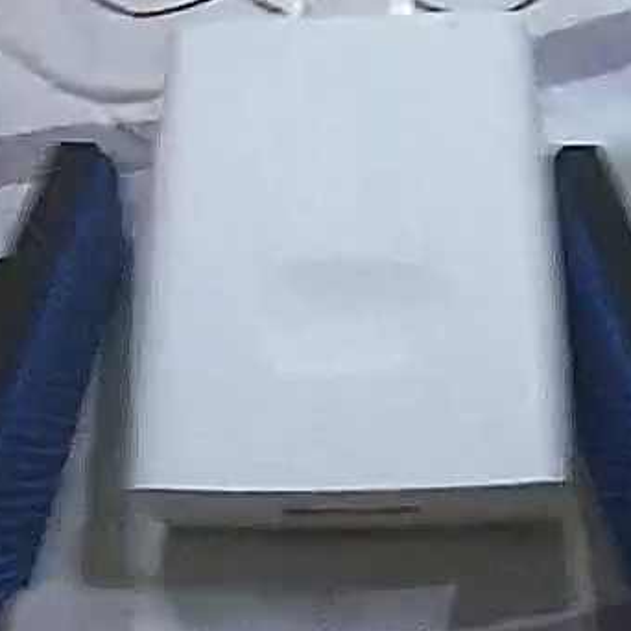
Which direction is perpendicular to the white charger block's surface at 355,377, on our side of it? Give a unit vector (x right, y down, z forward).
[-0.04, -0.33, -0.94]

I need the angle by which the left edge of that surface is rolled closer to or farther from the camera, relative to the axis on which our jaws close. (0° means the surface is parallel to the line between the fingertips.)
3 deg farther from the camera

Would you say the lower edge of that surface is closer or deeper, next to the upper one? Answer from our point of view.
Closer

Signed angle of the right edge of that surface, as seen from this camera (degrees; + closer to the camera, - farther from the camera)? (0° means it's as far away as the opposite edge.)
1

